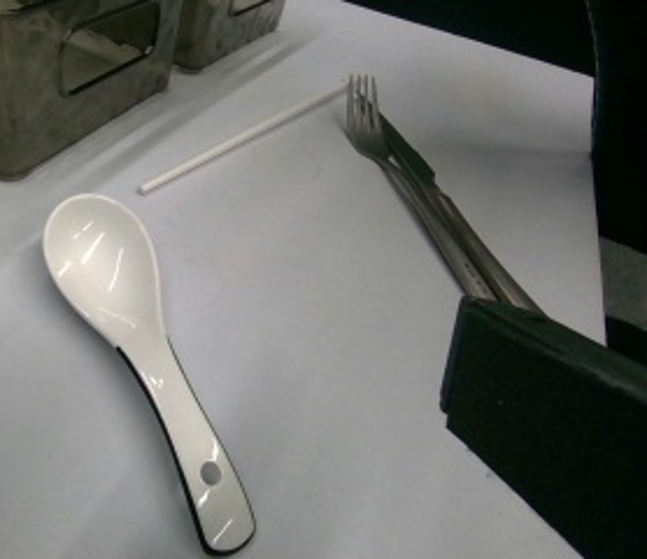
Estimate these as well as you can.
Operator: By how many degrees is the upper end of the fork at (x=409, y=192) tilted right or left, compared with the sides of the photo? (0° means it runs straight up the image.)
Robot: 35° left
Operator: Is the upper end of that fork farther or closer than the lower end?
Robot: Farther
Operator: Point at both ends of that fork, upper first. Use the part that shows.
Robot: (x=337, y=87) and (x=486, y=303)
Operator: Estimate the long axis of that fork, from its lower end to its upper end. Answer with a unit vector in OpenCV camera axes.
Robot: (-0.30, -0.73, 0.61)
